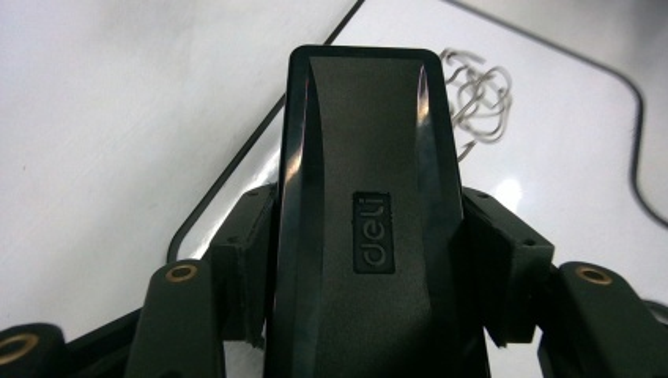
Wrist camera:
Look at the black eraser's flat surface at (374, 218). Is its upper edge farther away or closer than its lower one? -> farther away
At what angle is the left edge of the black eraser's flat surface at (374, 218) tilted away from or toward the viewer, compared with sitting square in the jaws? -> 2° toward the viewer
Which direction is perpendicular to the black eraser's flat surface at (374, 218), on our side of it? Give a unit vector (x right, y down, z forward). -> x=0.04, y=-0.34, z=-0.94
